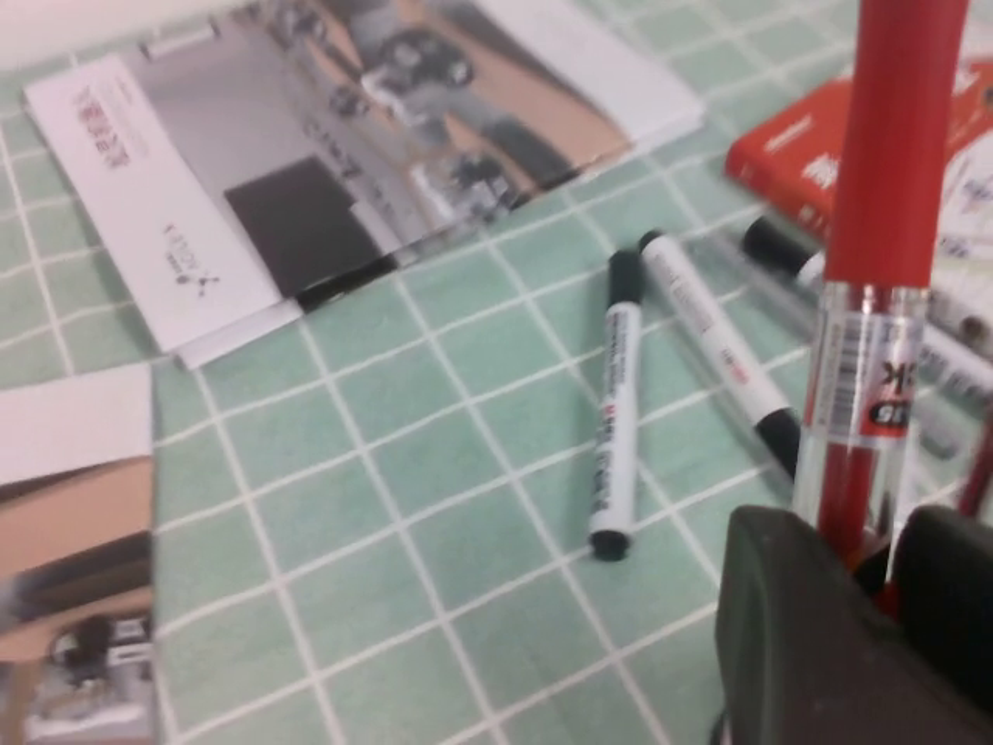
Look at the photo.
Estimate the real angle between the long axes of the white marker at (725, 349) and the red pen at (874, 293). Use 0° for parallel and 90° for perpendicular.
55°
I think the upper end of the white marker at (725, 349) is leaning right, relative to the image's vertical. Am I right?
no
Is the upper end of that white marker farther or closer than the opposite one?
farther
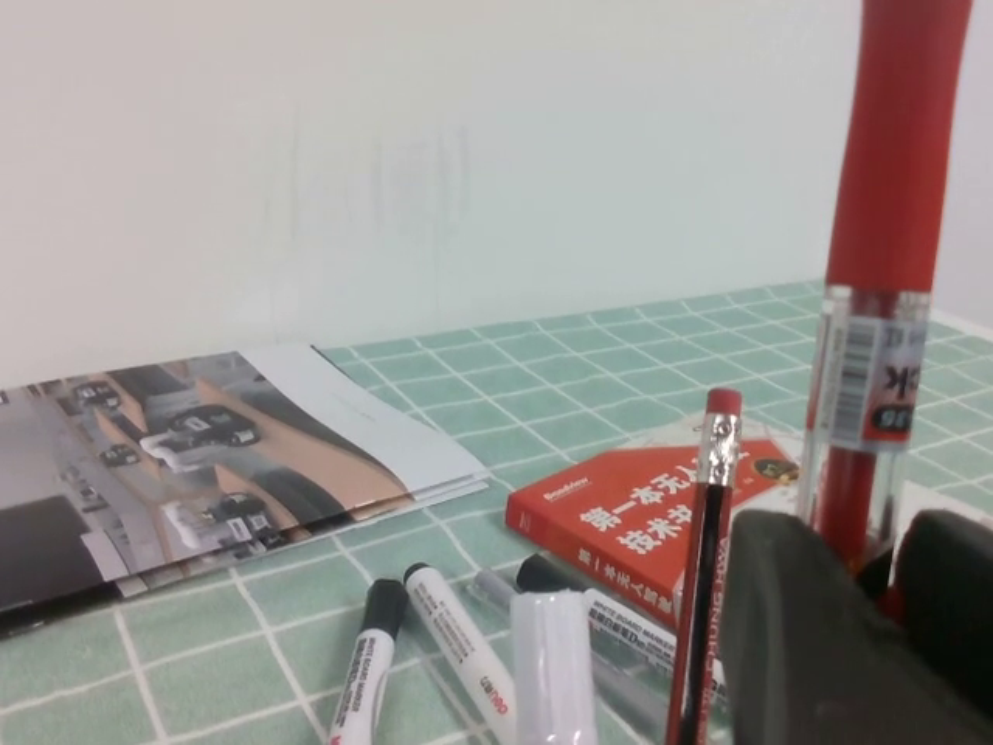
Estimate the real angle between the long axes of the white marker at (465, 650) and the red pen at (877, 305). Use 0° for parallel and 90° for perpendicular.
79°
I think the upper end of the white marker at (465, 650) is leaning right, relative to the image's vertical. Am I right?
no
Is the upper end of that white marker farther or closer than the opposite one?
farther
